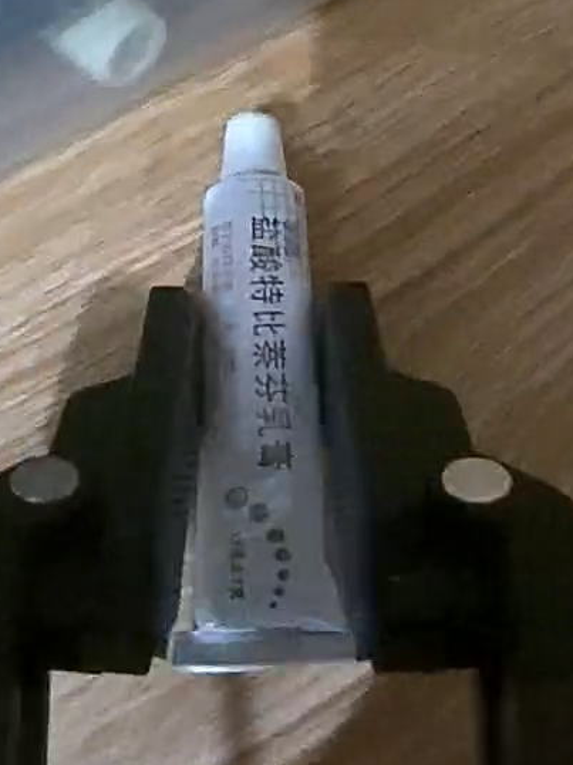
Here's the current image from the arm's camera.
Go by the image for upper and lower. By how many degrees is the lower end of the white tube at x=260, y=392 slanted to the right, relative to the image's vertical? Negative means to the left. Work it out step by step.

Ends: lower x=267, y=669; upper x=253, y=113
Result: 1

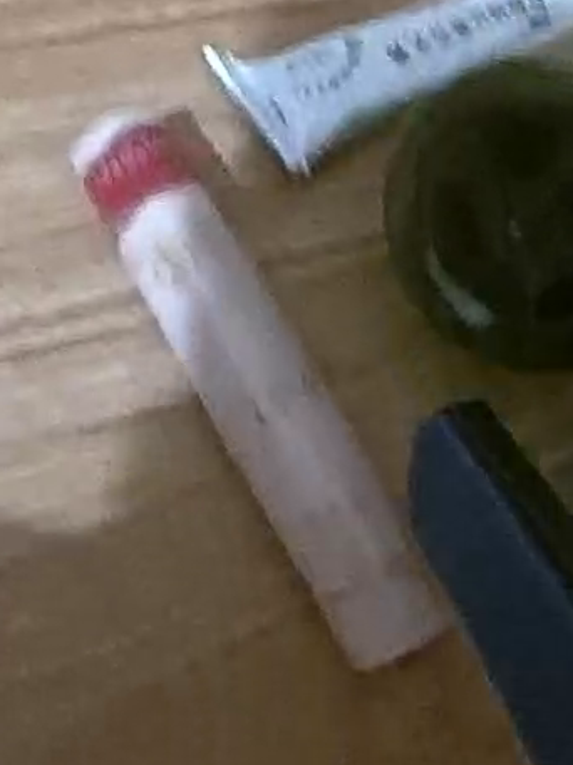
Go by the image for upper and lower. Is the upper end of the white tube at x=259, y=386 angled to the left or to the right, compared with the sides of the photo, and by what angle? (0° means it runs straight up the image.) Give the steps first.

Ends: upper x=101, y=121; lower x=412, y=651
Result: 30 degrees to the left

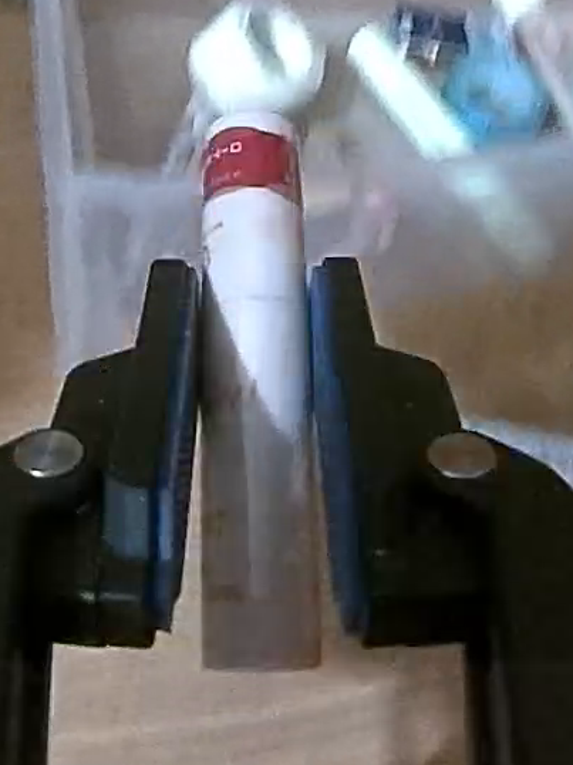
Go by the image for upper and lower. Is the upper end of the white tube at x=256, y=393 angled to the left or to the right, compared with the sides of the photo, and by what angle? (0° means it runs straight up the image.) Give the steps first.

Ends: upper x=244, y=112; lower x=269, y=669
Result: 3 degrees to the left

